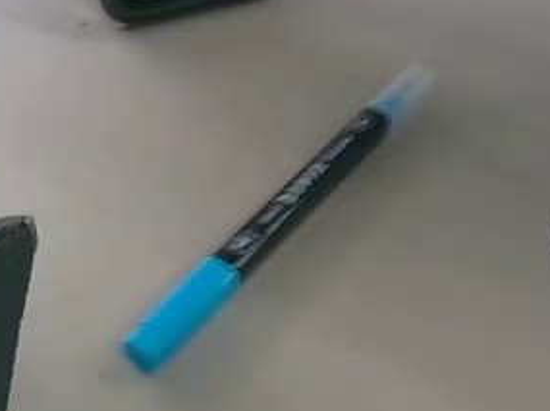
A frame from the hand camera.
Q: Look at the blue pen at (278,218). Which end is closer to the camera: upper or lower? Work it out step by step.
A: Ends: upper (425,70); lower (133,363)
Axis, lower to upper (right, down, forward): (0.55, -0.54, 0.64)
Result: Lower.
